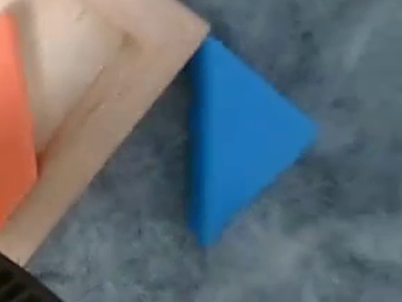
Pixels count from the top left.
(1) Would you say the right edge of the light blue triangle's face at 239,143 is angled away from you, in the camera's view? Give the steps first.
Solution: Normal (right, down, forward): (0.36, 0.35, -0.86)
Result: Yes
